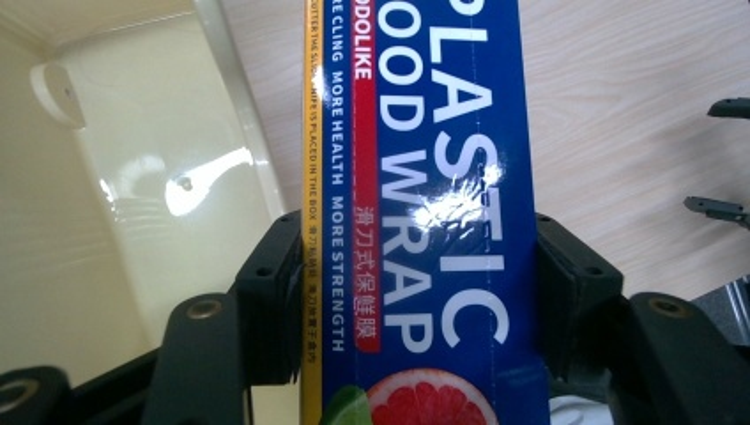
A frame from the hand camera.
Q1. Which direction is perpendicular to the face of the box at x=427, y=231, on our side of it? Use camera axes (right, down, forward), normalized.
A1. (0.08, -0.19, -0.98)

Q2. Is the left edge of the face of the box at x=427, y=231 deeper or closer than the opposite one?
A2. closer

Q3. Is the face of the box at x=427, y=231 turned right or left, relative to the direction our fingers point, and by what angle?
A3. 5 degrees right

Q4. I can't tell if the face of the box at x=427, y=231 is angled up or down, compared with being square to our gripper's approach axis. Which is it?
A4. up

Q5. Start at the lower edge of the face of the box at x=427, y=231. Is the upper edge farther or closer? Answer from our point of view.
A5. farther

